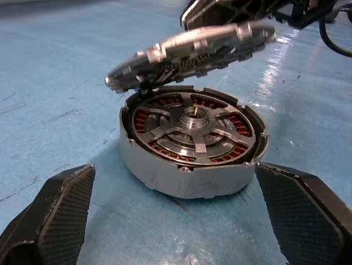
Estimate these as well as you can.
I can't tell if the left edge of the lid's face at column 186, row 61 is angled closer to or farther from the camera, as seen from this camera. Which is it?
Closer to the camera

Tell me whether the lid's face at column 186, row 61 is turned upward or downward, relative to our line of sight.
Downward

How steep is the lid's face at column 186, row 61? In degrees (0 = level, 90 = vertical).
44°

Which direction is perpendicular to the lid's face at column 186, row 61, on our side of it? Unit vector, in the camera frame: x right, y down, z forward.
x=0.26, y=0.97, z=-0.05

